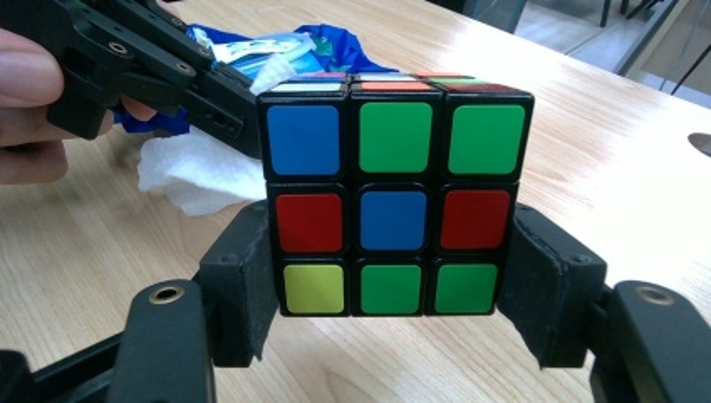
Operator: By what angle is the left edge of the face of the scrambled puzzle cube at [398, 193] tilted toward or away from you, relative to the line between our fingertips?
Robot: 0°
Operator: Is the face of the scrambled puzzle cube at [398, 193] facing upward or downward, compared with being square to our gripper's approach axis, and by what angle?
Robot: 3° down
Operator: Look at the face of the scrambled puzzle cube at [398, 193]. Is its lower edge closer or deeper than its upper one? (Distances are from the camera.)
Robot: Deeper
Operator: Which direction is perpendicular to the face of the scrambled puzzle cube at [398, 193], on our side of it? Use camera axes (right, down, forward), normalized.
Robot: x=0.01, y=0.37, z=-0.93
